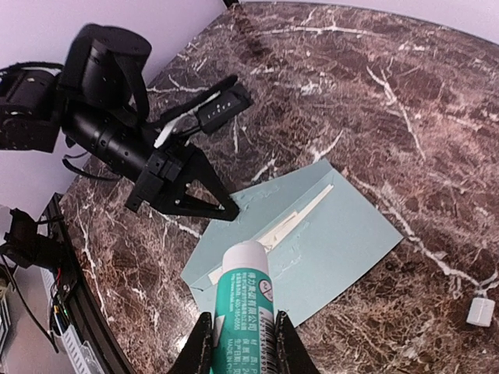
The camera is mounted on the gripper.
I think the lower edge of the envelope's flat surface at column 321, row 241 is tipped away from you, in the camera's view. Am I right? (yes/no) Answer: No.
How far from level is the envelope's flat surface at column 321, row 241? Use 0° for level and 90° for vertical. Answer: 1 degree.
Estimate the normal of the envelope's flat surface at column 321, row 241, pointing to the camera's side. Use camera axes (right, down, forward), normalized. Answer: (-0.38, -0.44, -0.82)
